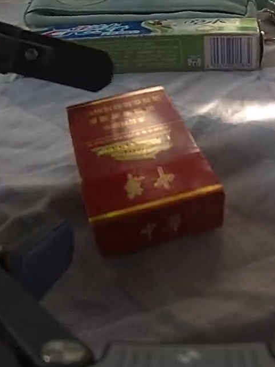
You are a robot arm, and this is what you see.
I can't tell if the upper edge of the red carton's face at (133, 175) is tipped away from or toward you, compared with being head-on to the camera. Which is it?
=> away
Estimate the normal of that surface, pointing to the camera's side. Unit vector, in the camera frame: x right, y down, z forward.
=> [-0.13, -0.62, -0.77]
